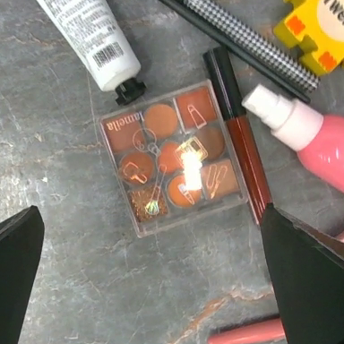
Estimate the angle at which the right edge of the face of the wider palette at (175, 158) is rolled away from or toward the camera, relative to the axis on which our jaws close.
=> 4 degrees away from the camera
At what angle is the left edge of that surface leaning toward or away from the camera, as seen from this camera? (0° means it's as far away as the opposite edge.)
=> 7 degrees toward the camera
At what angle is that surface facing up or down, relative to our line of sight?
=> 6 degrees down
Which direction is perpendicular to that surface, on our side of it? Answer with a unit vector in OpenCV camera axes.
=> x=0.11, y=0.13, z=-0.99
